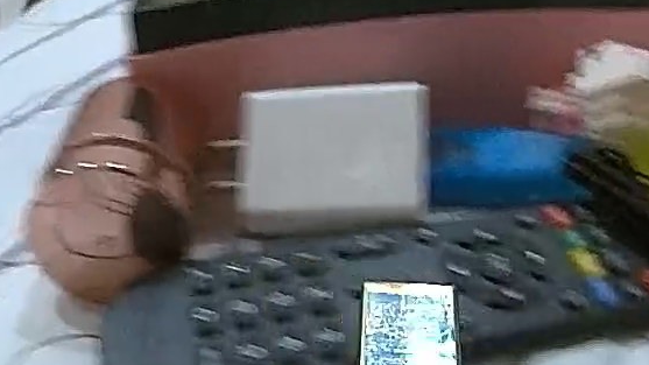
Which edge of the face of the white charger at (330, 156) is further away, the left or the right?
left
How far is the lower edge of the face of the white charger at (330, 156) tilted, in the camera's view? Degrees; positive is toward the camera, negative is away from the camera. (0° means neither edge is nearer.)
19
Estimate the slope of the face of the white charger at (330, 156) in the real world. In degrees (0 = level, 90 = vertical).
37 degrees
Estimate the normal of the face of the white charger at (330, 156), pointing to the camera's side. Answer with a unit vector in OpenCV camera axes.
x=-0.19, y=-0.28, z=-0.94
